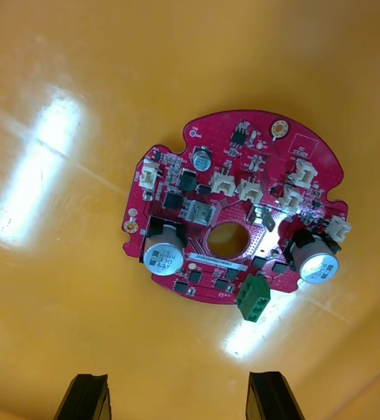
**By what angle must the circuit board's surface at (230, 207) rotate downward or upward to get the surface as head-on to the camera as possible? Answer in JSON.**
{"turn": "up", "degrees": 26}

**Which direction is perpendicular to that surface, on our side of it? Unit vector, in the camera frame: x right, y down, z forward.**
(0.04, 0.43, -0.90)

